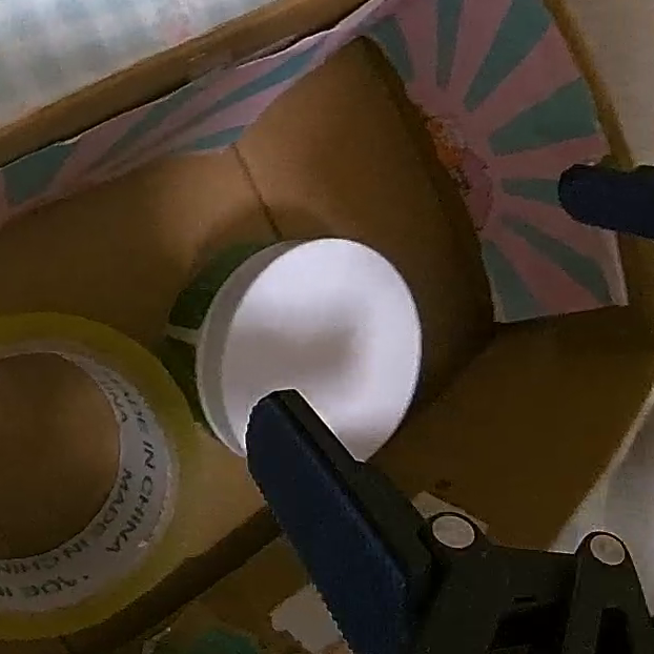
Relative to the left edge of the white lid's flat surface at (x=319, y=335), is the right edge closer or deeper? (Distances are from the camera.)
Deeper
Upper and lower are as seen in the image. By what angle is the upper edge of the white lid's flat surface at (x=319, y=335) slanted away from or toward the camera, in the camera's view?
Toward by 4 degrees
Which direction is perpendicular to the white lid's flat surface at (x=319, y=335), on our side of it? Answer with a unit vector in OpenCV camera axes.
[0.54, 0.05, -0.84]
